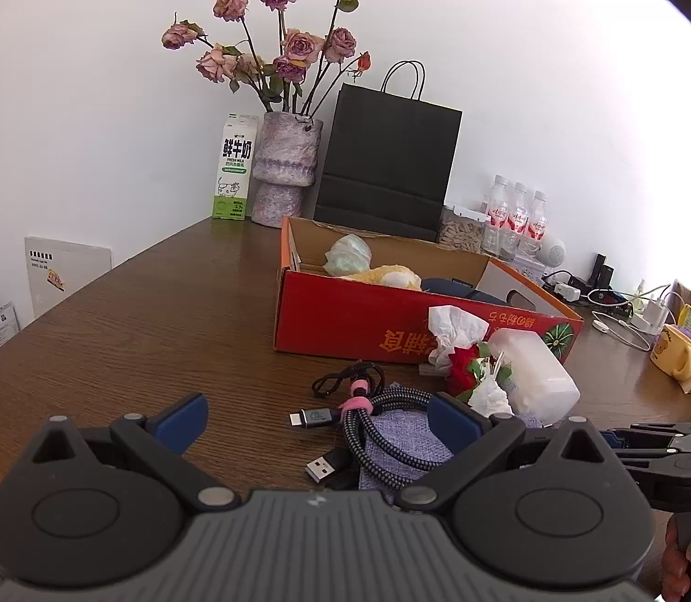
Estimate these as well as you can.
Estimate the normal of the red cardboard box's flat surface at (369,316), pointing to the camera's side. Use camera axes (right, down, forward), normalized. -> [0.14, 0.46, -0.88]
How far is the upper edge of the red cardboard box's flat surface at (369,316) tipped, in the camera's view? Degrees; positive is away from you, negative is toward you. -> -31
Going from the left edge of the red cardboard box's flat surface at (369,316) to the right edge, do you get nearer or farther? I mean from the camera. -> Farther.
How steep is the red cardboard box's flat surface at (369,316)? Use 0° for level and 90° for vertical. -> 87 degrees.
